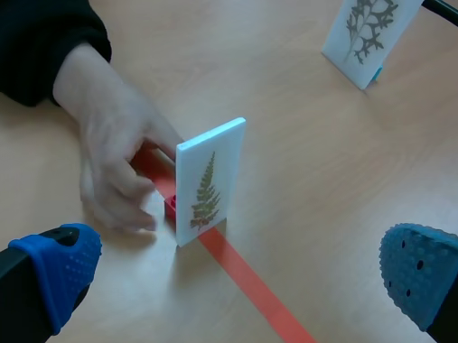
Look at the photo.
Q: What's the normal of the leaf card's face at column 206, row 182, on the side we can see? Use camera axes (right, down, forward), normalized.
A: [0.62, 0.62, -0.48]
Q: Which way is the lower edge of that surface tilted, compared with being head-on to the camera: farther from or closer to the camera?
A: farther
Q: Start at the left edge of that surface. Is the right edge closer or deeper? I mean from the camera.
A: deeper
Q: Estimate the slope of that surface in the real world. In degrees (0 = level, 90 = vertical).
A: 84 degrees
